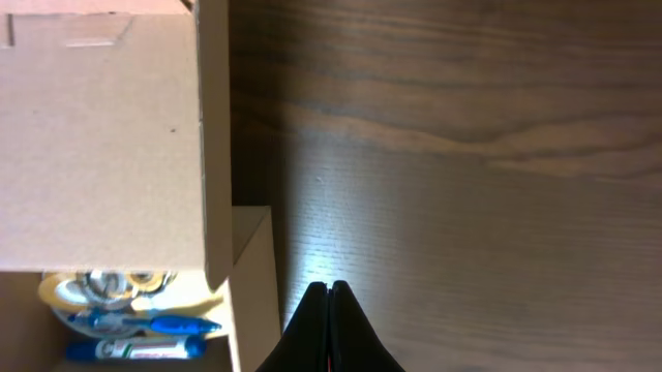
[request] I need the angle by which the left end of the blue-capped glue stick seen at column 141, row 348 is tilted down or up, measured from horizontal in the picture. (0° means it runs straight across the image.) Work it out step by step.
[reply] Ends: left column 66, row 351; right column 205, row 346
Result: 2 degrees down.
